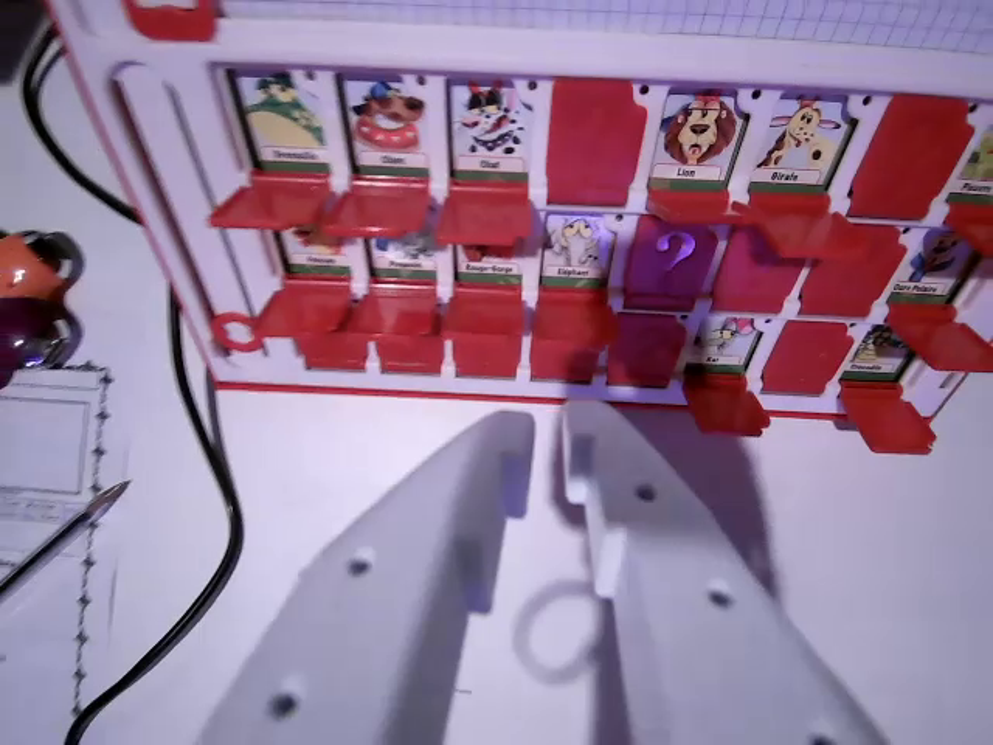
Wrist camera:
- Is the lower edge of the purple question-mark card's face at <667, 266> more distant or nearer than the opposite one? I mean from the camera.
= more distant
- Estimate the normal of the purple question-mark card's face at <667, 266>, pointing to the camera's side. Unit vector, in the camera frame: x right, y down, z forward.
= x=-0.05, y=0.68, z=-0.73
